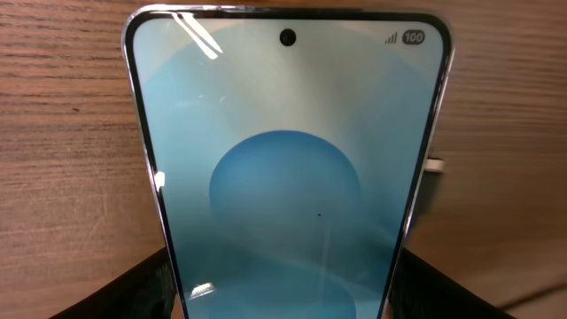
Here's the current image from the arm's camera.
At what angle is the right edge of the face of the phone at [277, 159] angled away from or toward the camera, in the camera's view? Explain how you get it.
Normal (right, down, forward): x=-0.01, y=0.41, z=-0.91
Result: toward by 2°
